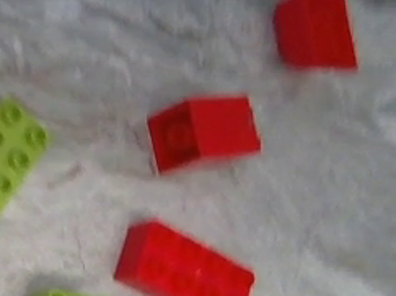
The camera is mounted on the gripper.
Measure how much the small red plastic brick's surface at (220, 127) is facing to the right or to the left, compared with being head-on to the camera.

45 degrees to the right

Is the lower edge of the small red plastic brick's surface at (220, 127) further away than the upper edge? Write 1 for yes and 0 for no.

0

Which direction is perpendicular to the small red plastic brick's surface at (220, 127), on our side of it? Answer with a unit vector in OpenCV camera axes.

(0.66, -0.26, -0.70)

